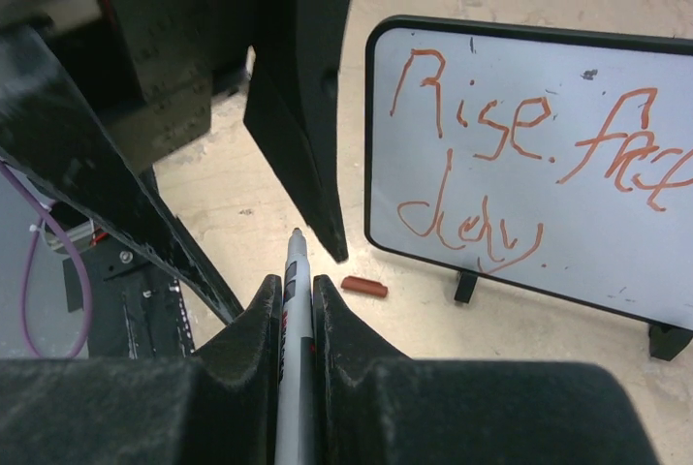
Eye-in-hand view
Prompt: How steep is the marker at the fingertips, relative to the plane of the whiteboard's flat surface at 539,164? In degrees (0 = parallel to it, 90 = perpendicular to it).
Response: 51°.

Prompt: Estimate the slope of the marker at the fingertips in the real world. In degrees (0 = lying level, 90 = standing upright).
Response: 43°.

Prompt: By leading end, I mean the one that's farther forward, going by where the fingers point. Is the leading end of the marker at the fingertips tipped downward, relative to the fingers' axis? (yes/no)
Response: Yes.

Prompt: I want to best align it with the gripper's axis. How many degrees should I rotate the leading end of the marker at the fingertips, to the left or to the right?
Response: 0°.

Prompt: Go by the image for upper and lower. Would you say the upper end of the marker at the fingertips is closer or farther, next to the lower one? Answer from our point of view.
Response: Farther.

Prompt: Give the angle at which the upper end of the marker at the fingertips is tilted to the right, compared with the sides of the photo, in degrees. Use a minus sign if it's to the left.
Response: 1

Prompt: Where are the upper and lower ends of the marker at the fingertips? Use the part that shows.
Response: 298,228 and 294,464

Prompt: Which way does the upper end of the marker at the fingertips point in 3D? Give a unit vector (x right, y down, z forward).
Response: (-0.10, -0.38, 0.92)

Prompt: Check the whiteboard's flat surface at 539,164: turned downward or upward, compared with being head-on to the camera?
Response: Downward.

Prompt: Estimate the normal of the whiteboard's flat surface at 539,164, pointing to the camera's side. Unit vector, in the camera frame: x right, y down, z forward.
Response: (-0.33, 0.75, -0.57)

